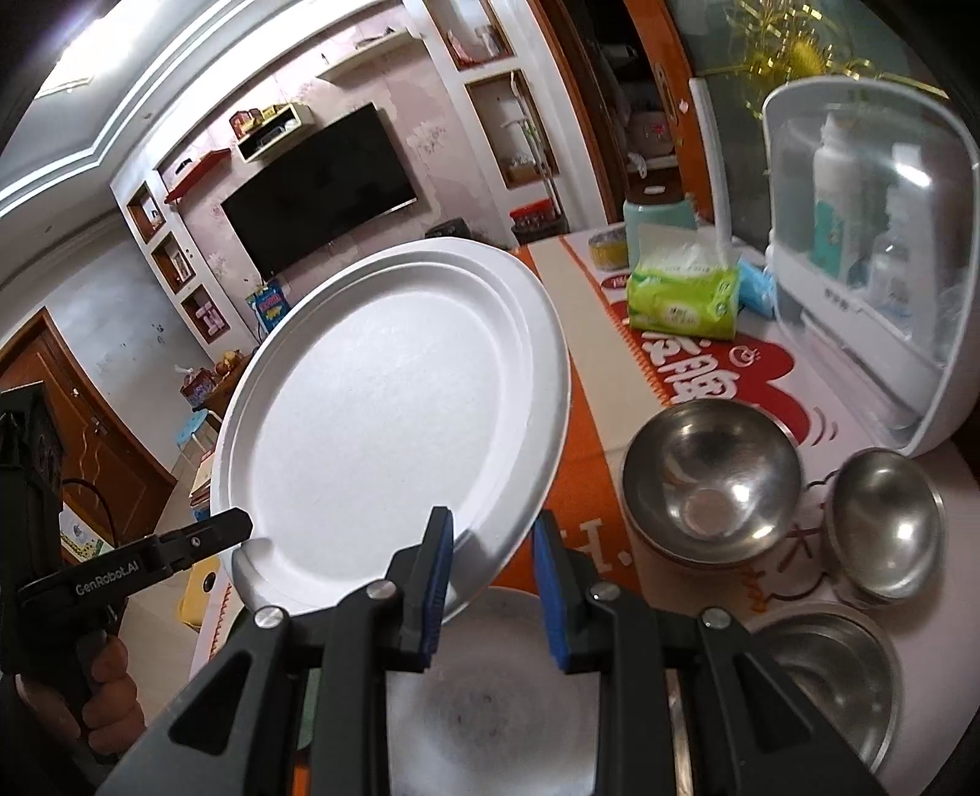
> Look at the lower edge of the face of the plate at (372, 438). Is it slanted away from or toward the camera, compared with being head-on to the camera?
toward the camera
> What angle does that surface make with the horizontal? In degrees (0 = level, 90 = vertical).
20°
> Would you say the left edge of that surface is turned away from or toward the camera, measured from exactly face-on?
away from the camera
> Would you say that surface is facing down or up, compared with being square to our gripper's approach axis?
up
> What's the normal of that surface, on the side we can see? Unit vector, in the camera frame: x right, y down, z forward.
(-0.37, -0.45, -0.81)
